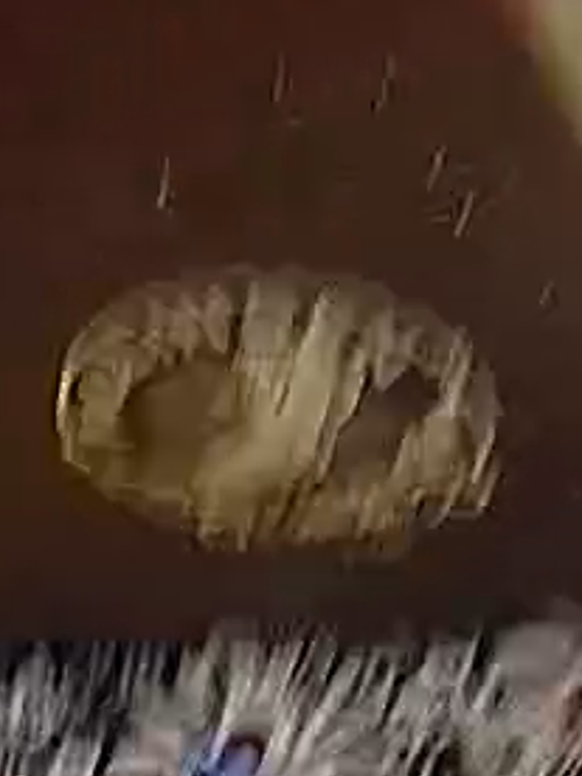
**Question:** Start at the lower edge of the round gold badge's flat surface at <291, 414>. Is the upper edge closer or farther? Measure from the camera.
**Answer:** closer

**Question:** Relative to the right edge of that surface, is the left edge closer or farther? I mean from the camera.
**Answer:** farther

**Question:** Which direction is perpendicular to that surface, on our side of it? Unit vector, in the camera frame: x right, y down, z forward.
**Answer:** (-0.11, 0.82, -0.56)

